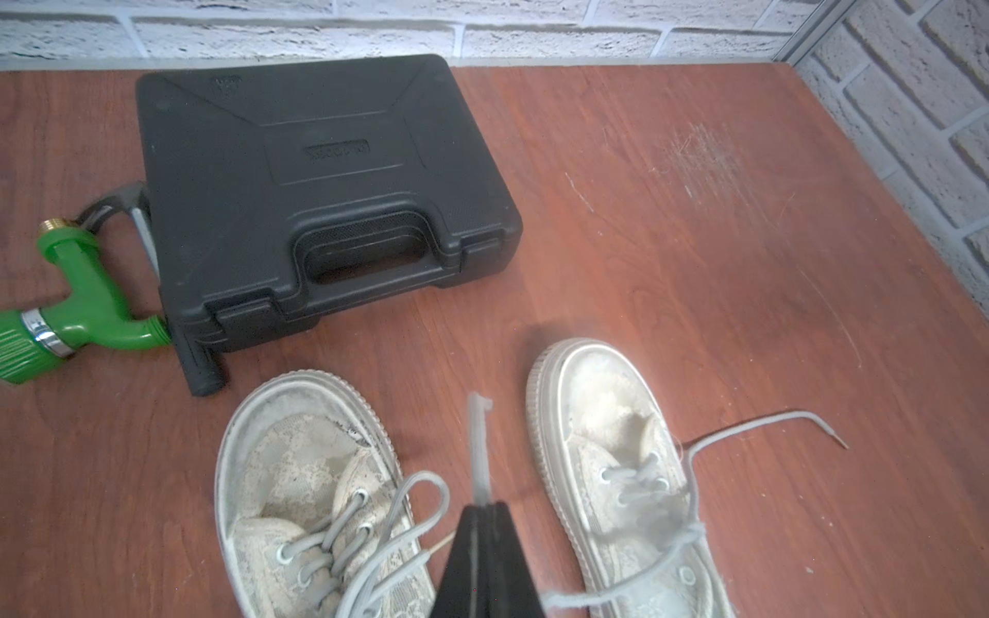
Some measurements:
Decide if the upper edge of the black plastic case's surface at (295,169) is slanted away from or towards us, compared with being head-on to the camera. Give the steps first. Normal (right, down, forward): x=0.20, y=-0.41, z=-0.89
Result: away
